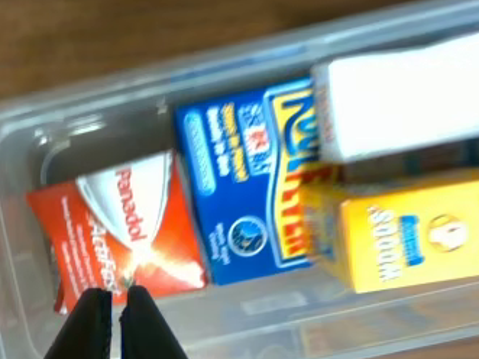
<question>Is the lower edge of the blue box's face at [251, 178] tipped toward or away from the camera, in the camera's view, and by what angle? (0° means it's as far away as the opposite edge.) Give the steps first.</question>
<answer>Normal (right, down, forward): [0.27, 0.07, -0.96]
Result: 4 degrees away from the camera</answer>
